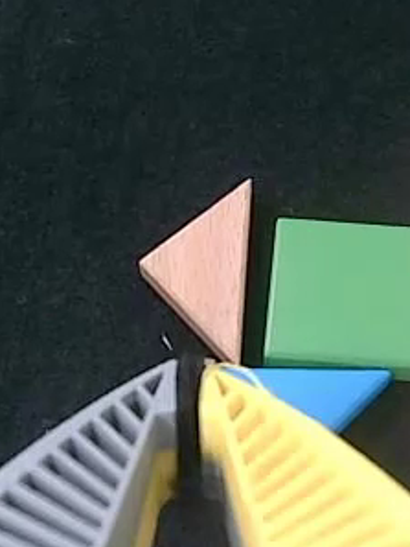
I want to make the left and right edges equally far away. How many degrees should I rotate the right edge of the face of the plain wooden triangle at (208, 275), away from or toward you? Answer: turn it away from me by 2°
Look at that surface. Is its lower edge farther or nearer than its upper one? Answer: nearer
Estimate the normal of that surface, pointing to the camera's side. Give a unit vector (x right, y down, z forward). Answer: (-0.04, -0.45, -0.89)
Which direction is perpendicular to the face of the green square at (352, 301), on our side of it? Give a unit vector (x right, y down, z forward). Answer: (-0.05, -0.43, -0.90)
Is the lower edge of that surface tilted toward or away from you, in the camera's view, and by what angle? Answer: toward me by 24°
